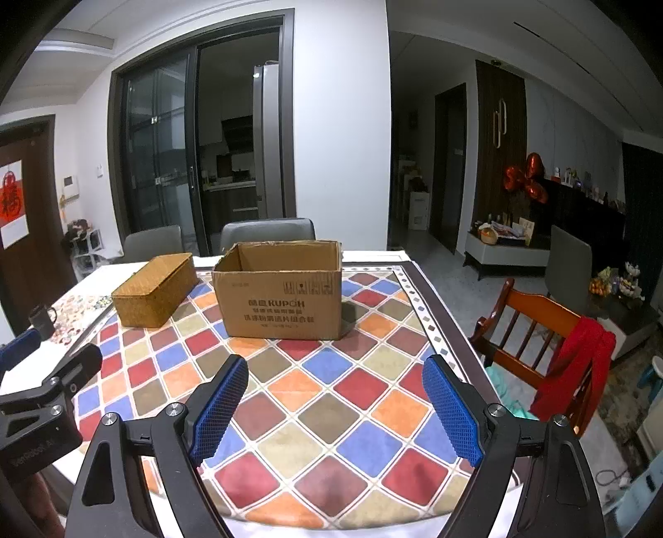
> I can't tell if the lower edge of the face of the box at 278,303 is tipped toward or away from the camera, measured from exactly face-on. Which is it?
away
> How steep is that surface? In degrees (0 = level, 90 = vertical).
88 degrees
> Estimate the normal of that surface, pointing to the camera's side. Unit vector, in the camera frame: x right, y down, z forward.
[-0.03, 0.45, -0.89]
